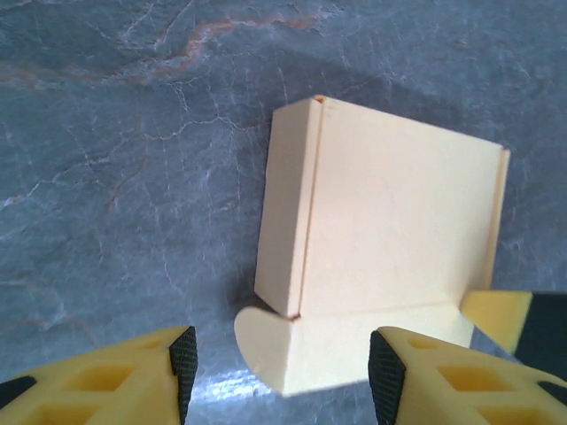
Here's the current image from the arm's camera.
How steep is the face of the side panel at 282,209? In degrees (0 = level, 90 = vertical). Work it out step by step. Normal (right, down, forward): x=-0.88, y=-0.08, z=-0.46
Up: x=0.47, y=0.09, z=-0.88
Result: 89°.
